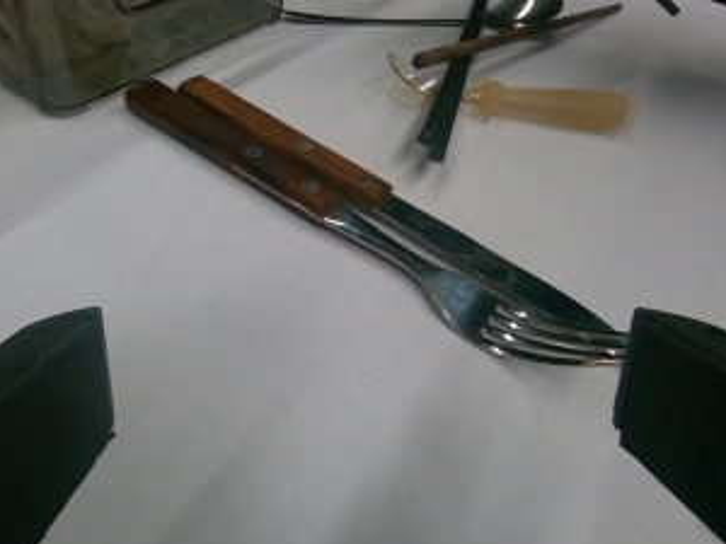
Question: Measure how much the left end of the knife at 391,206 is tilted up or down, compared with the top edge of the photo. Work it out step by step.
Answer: Ends: left 184,77; right 605,340
Result: 32° up

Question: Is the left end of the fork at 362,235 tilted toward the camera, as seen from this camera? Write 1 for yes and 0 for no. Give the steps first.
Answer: Ends: left 134,80; right 593,393
Axis, right to left (right, down, forward): (-0.80, -0.57, 0.20)
Result: 0

